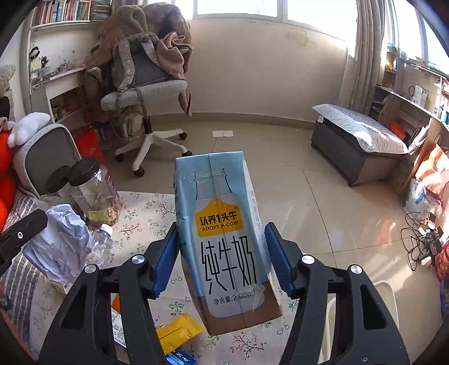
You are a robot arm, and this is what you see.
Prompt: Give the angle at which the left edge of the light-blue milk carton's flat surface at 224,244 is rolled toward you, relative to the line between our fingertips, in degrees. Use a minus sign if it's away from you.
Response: 4

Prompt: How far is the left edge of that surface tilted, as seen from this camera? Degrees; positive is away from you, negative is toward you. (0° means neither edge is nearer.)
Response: -4

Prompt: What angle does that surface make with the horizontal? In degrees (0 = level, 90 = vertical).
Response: 29 deg

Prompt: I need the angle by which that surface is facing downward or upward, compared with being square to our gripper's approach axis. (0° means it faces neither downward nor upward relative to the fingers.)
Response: 36 deg up

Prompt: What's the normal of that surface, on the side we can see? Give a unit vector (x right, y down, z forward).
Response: [0.08, -0.36, -0.93]

